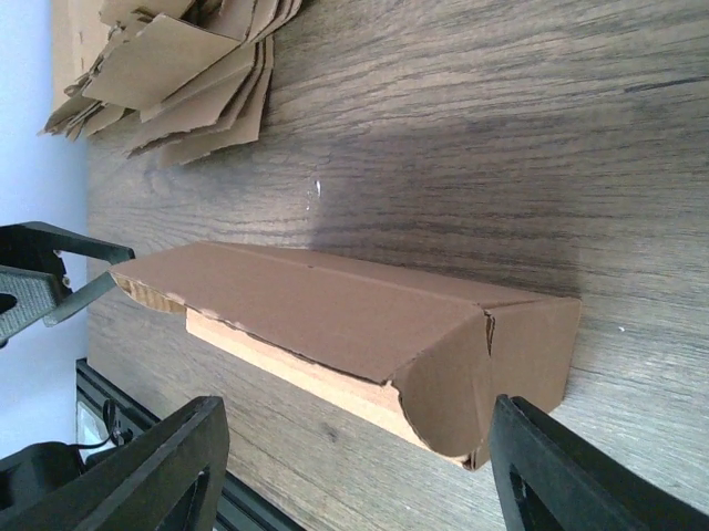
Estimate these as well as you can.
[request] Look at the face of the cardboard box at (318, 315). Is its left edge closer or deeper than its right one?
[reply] deeper
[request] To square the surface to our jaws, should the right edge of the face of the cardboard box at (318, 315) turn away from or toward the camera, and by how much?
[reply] turn it 6° away from the camera
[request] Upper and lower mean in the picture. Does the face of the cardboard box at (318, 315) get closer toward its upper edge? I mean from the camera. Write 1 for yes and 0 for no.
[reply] 0
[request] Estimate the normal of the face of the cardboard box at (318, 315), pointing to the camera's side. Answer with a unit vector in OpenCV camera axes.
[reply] (-0.10, -0.94, -0.31)
